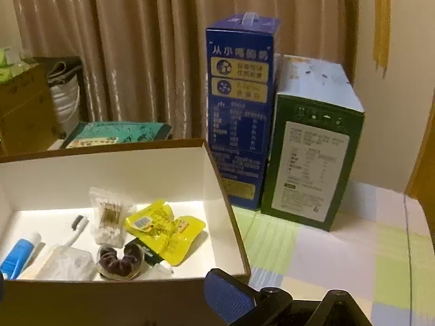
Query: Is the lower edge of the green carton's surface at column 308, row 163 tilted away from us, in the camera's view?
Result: yes
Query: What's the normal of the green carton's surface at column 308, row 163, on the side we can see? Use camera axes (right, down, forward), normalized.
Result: x=-0.29, y=0.50, z=-0.82
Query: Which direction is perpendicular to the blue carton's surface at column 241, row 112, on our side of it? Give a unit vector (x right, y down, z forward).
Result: x=-0.27, y=0.50, z=-0.82
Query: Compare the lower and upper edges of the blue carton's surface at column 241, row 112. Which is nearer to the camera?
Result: upper
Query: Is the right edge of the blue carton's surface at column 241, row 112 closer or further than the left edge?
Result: closer
